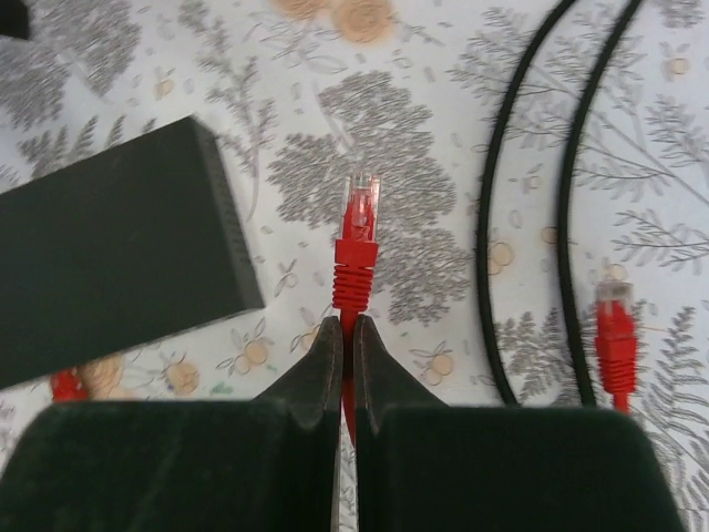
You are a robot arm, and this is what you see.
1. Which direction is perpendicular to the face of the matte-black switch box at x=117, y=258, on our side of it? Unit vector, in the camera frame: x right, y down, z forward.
(-0.16, -0.06, -0.99)
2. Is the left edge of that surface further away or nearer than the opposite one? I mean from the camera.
Further away.
